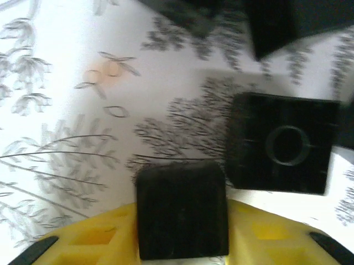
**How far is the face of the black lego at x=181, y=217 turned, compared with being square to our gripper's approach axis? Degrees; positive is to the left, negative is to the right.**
0

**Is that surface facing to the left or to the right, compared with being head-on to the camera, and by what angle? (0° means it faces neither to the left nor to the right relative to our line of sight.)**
0 degrees

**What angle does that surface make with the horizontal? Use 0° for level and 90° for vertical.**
11 degrees

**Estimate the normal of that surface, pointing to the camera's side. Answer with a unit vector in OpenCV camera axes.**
[-0.03, -0.07, -1.00]

